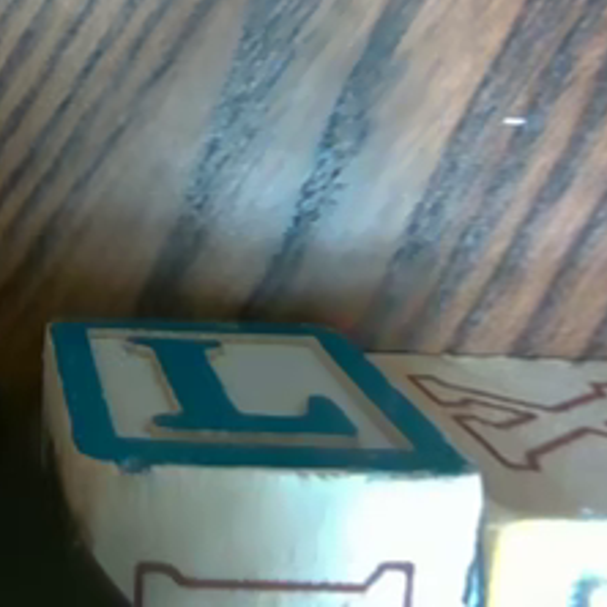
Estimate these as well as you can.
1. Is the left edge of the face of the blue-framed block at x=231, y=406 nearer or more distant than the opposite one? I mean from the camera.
Nearer.
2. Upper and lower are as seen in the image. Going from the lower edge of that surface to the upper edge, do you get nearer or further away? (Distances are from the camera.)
Further away.
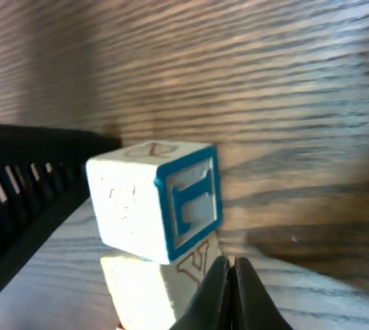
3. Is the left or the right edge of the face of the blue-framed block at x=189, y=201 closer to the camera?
The left edge.
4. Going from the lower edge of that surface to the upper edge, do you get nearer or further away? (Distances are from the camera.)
Nearer.
